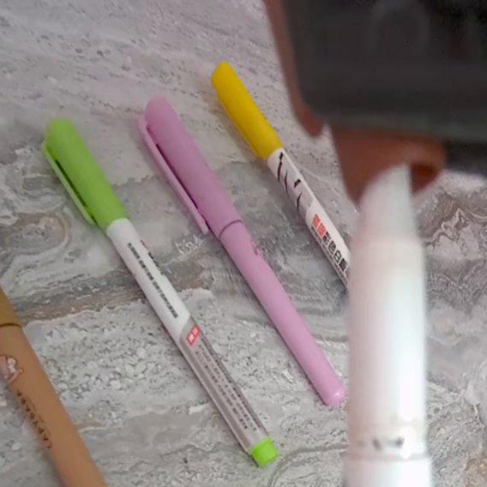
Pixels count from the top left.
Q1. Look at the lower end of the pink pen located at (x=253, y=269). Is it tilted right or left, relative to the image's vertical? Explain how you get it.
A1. Ends: lower (x=341, y=402); upper (x=144, y=104)
Result: right

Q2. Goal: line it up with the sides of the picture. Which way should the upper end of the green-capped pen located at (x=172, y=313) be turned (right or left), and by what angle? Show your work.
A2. Ends: upper (x=48, y=123); lower (x=270, y=462)
Result: turn it 33° right

